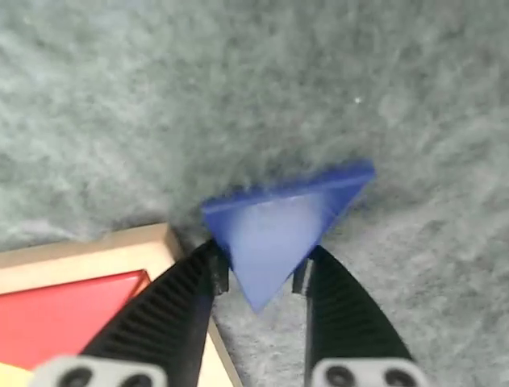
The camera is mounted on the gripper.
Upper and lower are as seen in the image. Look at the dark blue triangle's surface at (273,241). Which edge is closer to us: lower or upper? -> Upper
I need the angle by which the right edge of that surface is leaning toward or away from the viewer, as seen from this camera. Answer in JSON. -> {"direction": "toward", "degrees": 1}
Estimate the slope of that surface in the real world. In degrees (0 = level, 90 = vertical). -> 3°
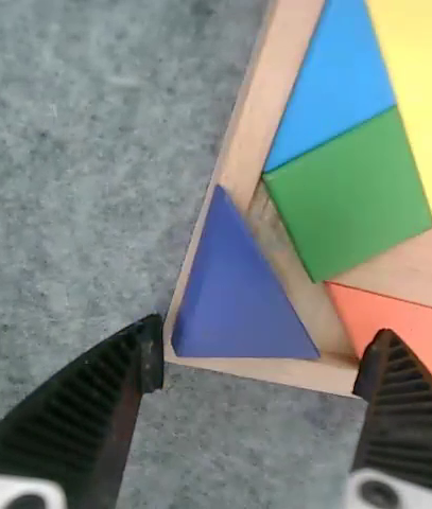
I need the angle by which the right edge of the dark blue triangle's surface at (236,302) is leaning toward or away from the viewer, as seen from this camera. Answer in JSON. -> {"direction": "away", "degrees": 11}
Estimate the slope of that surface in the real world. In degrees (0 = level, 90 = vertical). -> 2°
